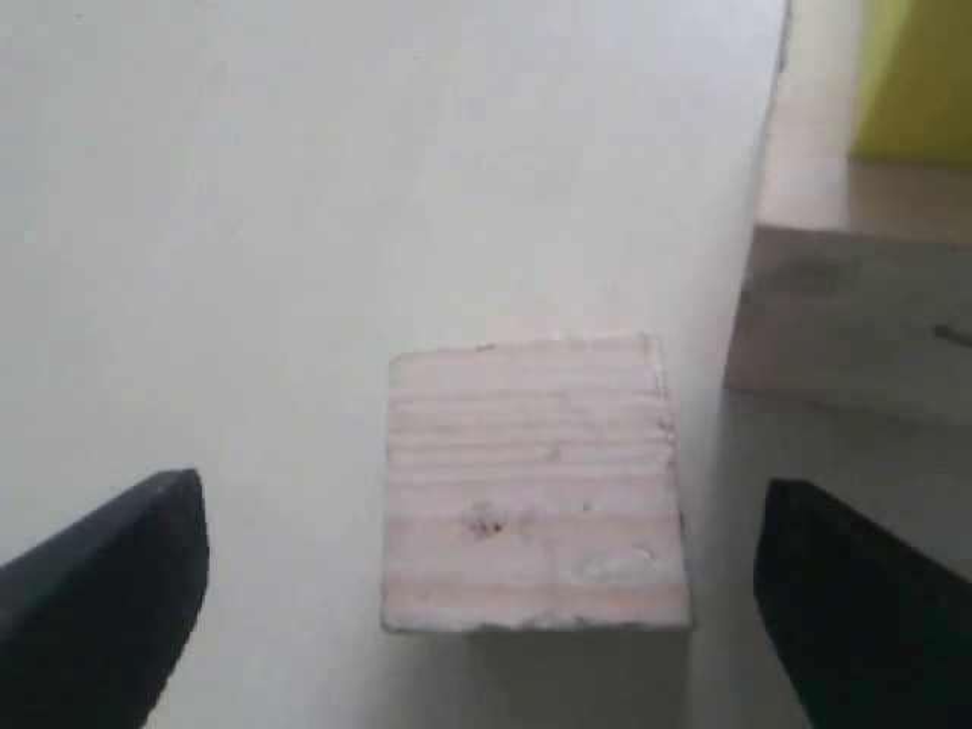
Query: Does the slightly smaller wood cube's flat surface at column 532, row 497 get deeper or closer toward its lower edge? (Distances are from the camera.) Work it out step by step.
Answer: Normal (right, down, forward): [-0.22, -0.32, -0.92]
Result: closer
